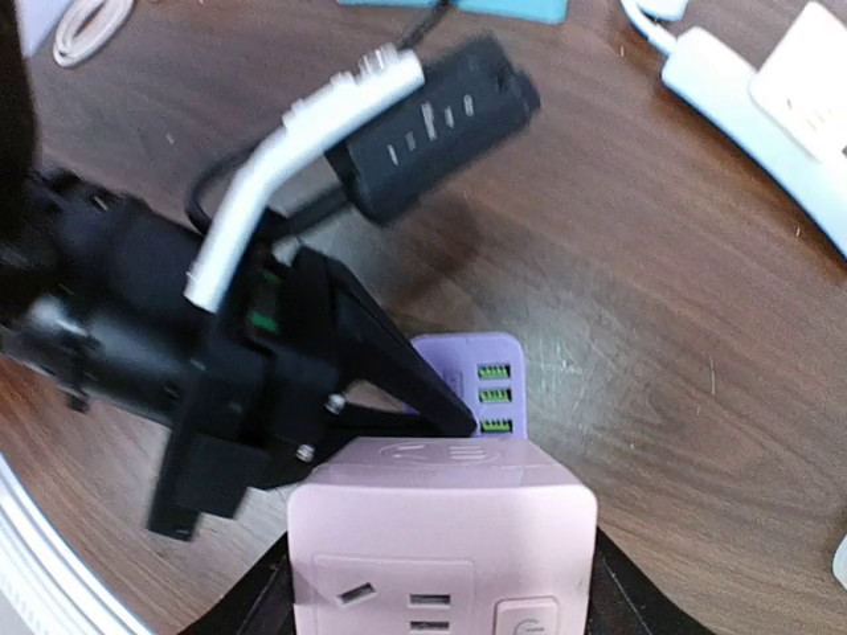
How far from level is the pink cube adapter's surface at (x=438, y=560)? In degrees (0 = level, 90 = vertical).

5°

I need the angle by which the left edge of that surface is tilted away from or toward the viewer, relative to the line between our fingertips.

Away by 1°

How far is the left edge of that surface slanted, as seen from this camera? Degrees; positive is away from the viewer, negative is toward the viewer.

1

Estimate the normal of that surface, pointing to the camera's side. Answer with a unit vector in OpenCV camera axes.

(-0.05, -0.12, -0.99)

